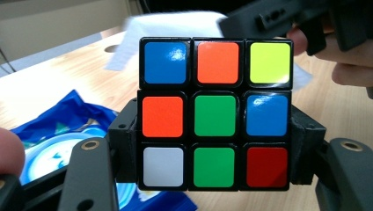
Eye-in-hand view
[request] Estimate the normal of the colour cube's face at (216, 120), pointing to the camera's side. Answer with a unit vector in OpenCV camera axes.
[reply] x=-0.02, y=0.03, z=-1.00
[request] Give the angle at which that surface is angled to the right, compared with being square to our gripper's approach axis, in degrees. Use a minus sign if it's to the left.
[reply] -1
